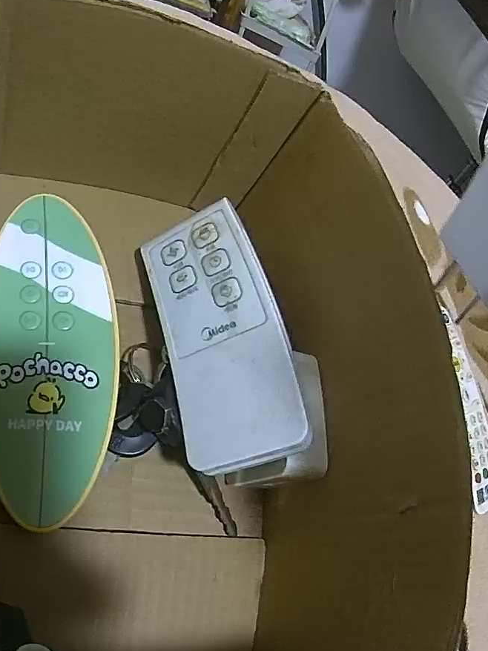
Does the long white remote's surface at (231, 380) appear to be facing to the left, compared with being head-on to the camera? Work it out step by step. Normal (right, down, forward): [-0.29, -0.32, -0.90]
Result: Yes.
